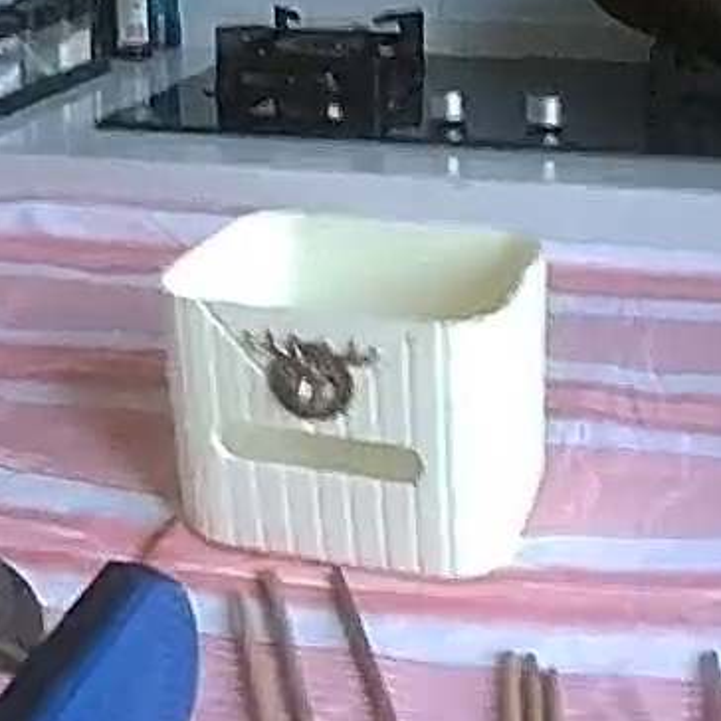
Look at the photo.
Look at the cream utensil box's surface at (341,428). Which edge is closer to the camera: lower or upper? upper
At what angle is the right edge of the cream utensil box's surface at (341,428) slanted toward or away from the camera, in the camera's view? toward by 22°
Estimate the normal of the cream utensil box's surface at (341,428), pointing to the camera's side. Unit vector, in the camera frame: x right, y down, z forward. x=-0.32, y=0.40, z=-0.86
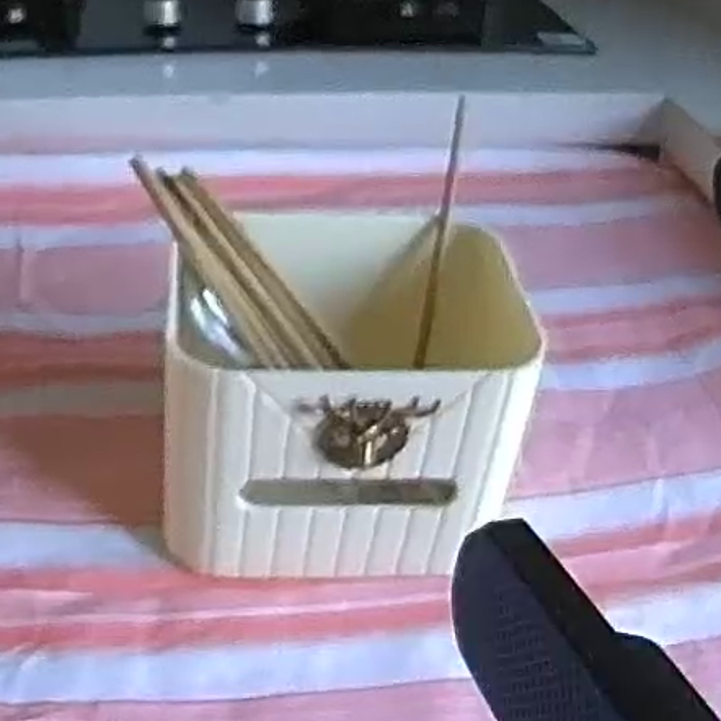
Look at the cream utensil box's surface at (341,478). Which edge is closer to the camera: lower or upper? upper
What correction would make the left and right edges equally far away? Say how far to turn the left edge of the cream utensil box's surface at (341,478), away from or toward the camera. turn it away from the camera by 8°
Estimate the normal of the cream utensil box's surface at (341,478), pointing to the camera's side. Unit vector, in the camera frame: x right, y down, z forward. x=0.12, y=0.61, z=-0.78
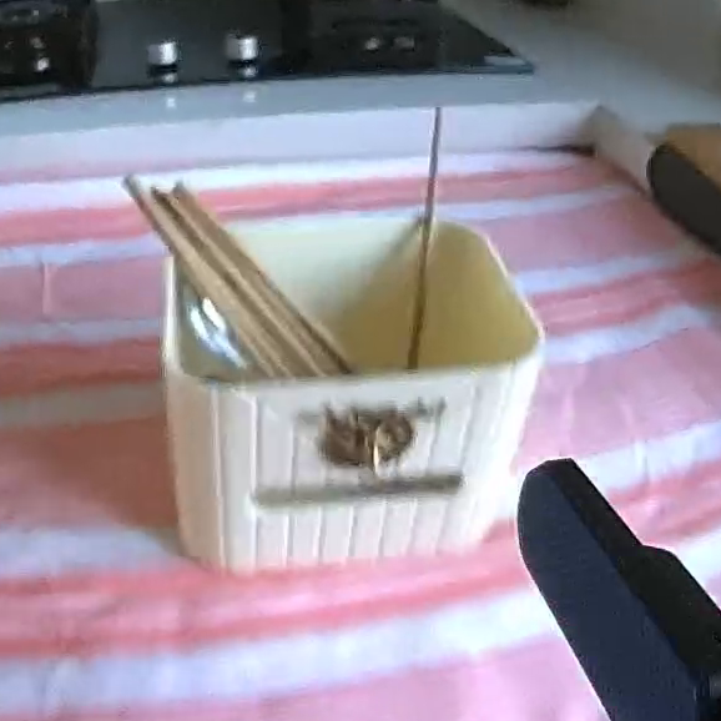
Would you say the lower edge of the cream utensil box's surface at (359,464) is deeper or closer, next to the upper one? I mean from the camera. deeper
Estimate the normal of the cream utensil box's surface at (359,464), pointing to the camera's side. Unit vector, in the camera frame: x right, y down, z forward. x=0.18, y=0.64, z=-0.75
